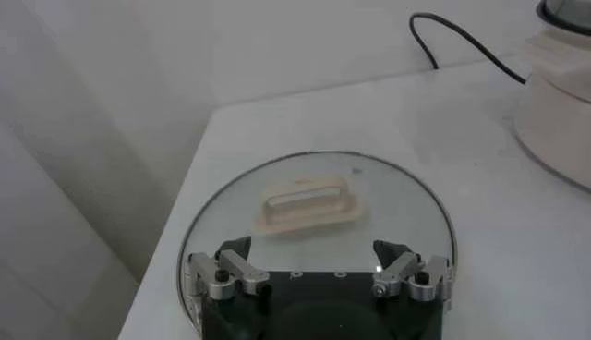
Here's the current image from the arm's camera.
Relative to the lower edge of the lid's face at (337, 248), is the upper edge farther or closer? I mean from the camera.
Farther
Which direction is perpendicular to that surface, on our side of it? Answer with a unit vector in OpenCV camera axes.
x=-0.15, y=-0.77, z=-0.62
